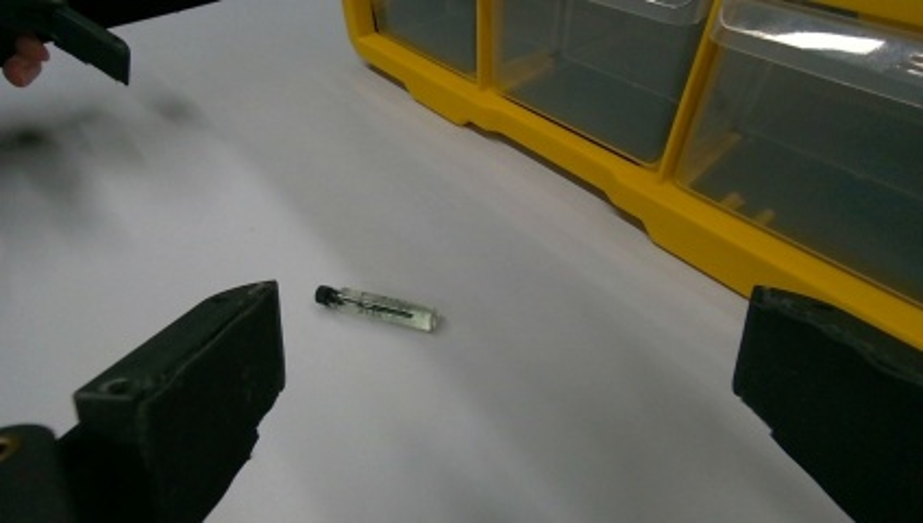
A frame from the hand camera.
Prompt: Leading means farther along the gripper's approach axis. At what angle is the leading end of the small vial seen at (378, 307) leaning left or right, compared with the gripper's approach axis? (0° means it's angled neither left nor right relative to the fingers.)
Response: 75 deg left

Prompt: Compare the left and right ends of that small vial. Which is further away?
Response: Left

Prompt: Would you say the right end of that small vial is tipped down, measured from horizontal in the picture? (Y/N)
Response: Y

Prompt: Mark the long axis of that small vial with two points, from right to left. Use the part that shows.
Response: (437, 322) and (316, 291)

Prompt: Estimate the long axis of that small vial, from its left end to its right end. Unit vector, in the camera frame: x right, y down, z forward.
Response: [0.96, 0.21, -0.20]

